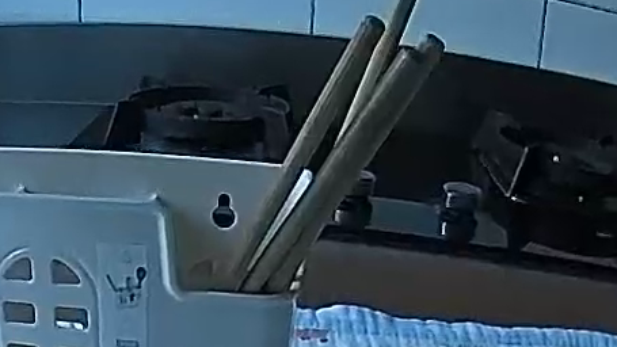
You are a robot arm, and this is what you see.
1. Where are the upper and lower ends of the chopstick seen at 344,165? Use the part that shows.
433,34 and 253,296
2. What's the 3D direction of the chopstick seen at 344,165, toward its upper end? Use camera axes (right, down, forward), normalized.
(0.42, -0.65, -0.64)
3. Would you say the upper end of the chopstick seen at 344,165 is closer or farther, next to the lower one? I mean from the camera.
Closer.
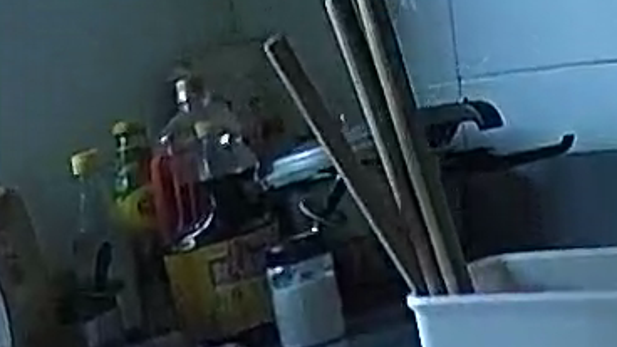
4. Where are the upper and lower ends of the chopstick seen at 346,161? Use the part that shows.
270,36 and 422,288
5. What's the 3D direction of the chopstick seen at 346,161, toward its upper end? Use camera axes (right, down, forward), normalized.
(-0.53, -0.84, -0.12)
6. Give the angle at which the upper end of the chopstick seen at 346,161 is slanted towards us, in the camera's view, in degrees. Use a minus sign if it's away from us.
8
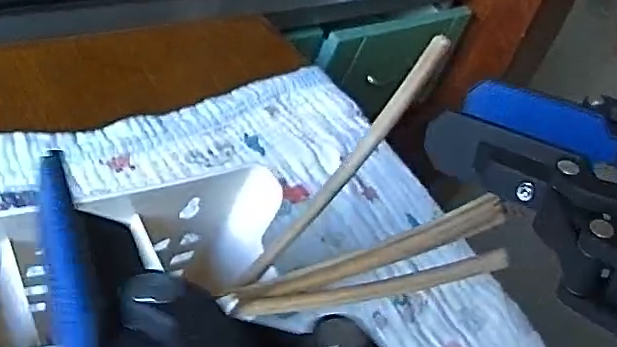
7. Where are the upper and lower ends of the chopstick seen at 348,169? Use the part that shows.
446,37 and 235,289
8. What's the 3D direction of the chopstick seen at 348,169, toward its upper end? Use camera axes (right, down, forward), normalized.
(0.60, -0.69, -0.41)
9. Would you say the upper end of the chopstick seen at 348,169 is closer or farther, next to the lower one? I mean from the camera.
Closer.
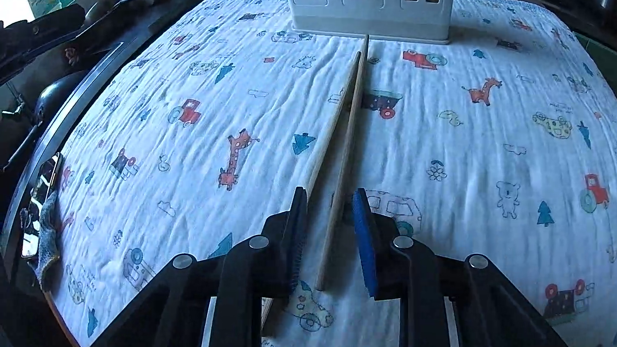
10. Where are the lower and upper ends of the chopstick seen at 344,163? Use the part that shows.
318,290 and 367,34
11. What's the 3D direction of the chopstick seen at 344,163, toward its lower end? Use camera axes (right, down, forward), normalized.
(-0.24, 0.86, -0.45)
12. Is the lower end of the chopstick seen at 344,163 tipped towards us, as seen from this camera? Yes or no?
Yes.
